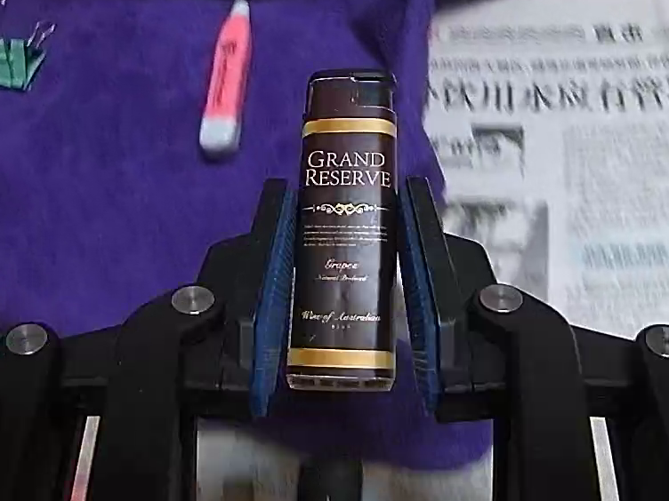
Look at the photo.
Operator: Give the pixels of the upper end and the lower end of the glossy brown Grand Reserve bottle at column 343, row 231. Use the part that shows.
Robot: column 351, row 68 and column 335, row 391
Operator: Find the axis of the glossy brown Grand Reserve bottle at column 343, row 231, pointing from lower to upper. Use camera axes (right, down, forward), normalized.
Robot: x=0.05, y=-0.98, z=0.21
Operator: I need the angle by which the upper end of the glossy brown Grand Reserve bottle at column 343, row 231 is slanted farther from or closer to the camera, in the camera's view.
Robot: 16 degrees farther from the camera
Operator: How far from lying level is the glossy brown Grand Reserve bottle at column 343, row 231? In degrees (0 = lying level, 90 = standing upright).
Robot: 8 degrees
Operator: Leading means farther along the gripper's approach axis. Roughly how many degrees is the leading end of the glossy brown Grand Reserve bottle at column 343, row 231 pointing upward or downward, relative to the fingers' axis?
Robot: 43 degrees upward
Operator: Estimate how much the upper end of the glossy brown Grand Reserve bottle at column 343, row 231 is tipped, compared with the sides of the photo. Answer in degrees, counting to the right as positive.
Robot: 3
